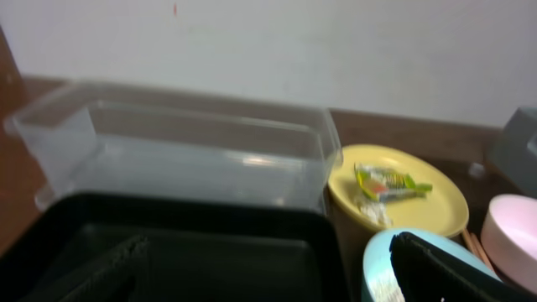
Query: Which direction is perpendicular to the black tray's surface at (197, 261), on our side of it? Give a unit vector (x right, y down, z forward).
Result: (0.10, -0.84, -0.54)
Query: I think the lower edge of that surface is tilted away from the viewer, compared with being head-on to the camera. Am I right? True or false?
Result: false
